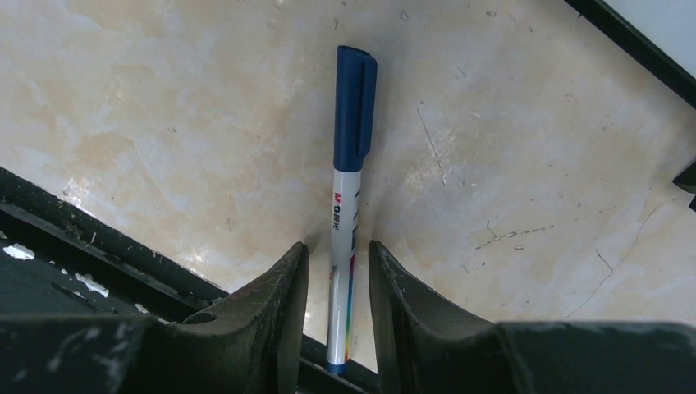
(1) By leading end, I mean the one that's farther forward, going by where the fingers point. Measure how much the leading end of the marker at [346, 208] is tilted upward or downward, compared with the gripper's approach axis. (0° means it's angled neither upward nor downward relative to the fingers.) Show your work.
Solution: Ends: upper [358, 47]; lower [334, 373]
Axis, lower to upper (right, down, forward): (0.07, -0.93, -0.37)
Fingers: (0.00, -0.76, 0.65)
Result: up by 62°
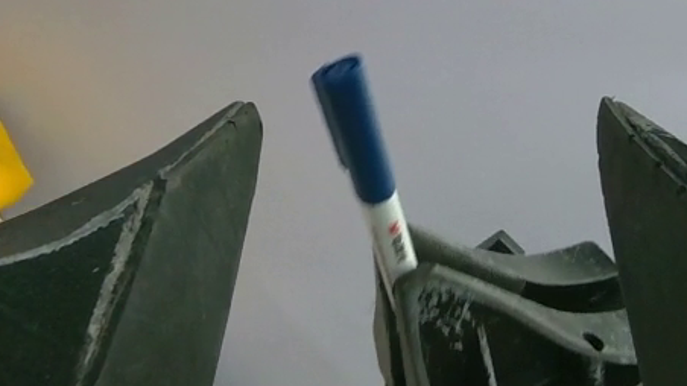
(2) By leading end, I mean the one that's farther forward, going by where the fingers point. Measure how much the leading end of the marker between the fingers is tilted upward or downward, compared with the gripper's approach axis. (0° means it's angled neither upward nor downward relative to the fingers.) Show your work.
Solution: Ends: upper [332, 61]; lower [408, 289]
Axis, lower to upper (right, down, forward): (-0.27, -0.70, -0.66)
Fingers: (0.07, -0.89, 0.44)
Result: up by 71°
